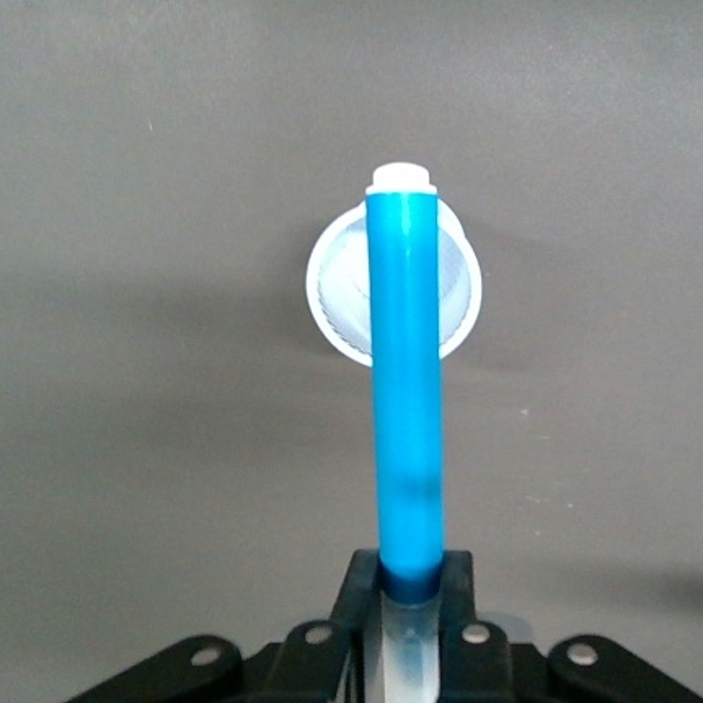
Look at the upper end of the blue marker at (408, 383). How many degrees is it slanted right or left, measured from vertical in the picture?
2 degrees left
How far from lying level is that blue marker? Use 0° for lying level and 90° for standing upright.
6 degrees
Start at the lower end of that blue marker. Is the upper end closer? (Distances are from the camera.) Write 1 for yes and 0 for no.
1
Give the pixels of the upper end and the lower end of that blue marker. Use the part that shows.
(401, 163) and (415, 604)
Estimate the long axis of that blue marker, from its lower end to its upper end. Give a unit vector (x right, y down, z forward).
[-0.05, -0.98, -0.20]
